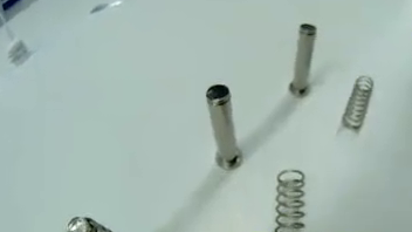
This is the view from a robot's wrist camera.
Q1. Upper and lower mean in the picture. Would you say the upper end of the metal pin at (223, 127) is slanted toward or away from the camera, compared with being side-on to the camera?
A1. toward

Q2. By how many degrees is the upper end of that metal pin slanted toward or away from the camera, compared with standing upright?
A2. 0 degrees

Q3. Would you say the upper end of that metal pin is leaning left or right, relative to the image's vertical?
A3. left

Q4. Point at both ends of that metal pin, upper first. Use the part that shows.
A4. (216, 84) and (231, 168)

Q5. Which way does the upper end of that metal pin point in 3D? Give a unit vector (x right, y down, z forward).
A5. (-0.16, -0.66, -0.73)

